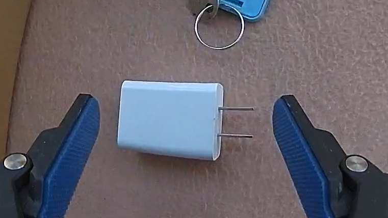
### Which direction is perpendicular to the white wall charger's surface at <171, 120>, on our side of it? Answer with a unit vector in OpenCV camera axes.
x=-0.21, y=0.01, z=-0.98

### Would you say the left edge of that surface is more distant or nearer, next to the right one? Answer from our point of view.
more distant

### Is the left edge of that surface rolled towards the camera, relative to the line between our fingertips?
nope

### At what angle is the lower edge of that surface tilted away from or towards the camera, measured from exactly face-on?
away by 2°

